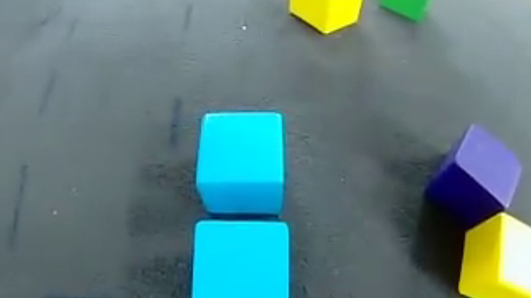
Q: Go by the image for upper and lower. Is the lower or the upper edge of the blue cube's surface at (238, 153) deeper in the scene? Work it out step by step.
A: Normal (right, down, forward): x=0.01, y=-0.53, z=-0.85
Result: upper
